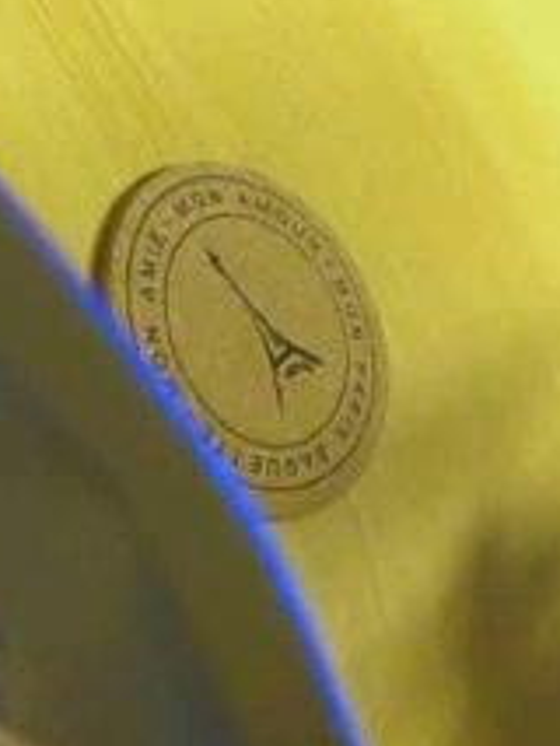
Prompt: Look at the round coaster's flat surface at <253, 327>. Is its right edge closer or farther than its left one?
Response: farther

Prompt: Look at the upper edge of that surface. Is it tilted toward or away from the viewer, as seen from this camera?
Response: away

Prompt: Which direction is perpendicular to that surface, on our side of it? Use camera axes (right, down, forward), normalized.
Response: x=0.70, y=-0.25, z=-0.66

